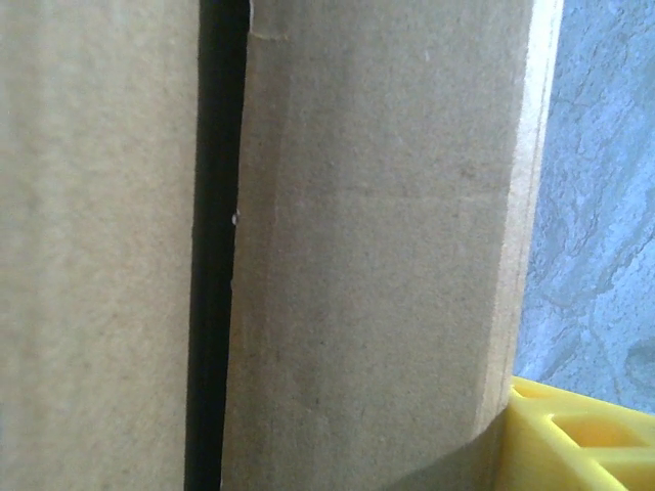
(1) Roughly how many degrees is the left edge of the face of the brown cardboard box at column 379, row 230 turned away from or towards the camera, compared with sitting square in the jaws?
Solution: 7° away.
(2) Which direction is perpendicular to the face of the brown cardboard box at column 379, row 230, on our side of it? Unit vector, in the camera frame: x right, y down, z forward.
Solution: [-0.15, 0.07, -0.99]
